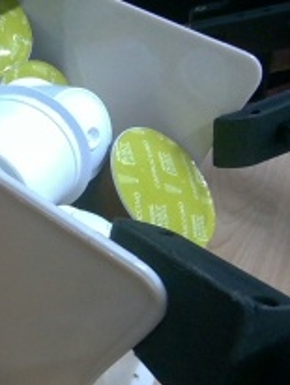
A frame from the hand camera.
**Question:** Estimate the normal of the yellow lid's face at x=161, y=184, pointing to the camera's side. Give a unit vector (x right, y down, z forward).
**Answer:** x=0.63, y=-0.44, z=-0.64

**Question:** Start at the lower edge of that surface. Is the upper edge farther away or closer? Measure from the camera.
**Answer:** farther away

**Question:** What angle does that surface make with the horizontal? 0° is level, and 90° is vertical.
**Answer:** 19°

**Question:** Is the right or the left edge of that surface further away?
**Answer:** the right edge

